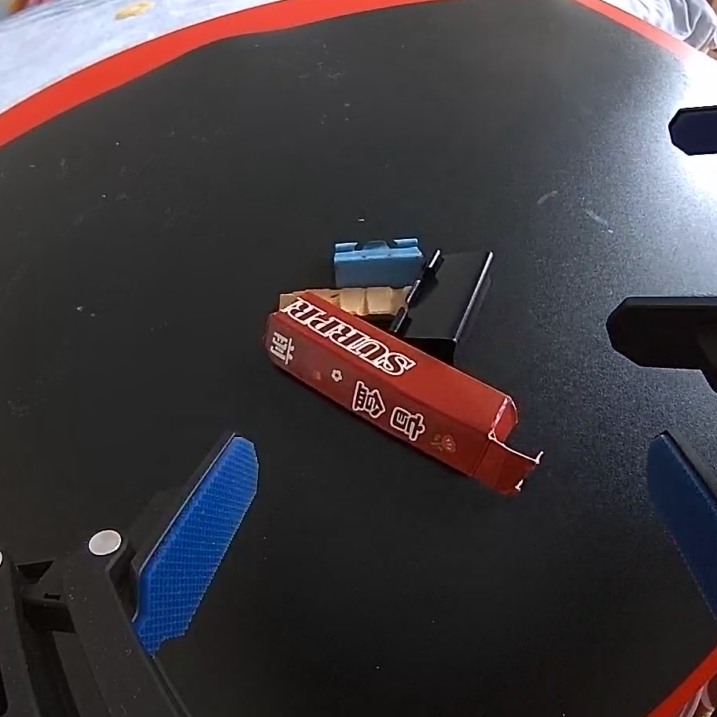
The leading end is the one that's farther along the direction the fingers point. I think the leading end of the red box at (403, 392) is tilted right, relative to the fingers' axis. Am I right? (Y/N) N
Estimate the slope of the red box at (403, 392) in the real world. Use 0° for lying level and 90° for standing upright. 1 deg
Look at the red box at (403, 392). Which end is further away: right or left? the left end
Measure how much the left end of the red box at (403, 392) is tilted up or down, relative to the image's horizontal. up by 31 deg
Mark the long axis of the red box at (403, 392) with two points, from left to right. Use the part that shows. (273, 310) and (535, 468)
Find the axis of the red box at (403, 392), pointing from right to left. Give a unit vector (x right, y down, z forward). x=-0.80, y=-0.49, z=0.35
